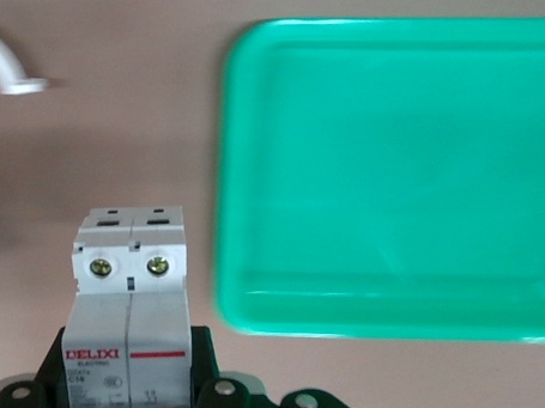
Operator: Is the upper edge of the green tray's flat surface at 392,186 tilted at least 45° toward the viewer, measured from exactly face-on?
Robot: No
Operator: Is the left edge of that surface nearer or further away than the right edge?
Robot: Nearer
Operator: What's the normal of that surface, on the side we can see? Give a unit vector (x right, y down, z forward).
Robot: [0.16, 0.48, -0.87]
